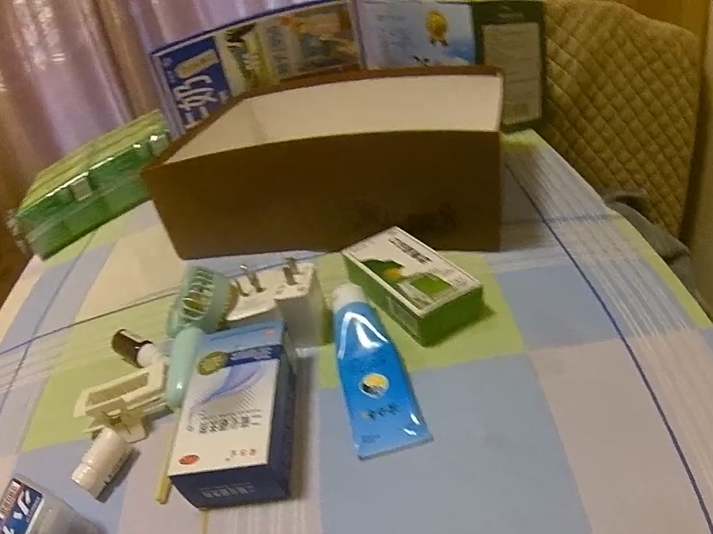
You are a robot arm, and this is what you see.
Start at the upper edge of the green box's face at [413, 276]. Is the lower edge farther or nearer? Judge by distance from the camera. nearer
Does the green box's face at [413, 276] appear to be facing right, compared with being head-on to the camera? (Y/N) N
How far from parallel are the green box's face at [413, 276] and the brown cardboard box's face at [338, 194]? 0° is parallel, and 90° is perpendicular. 89 deg
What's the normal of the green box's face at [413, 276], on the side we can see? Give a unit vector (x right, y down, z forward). x=-0.21, y=-0.81, z=-0.55
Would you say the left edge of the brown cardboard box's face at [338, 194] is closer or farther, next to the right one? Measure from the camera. farther
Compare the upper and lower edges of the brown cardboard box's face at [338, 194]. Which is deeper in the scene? lower
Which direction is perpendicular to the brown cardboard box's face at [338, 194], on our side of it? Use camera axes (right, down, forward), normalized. x=-0.24, y=0.61, z=-0.76
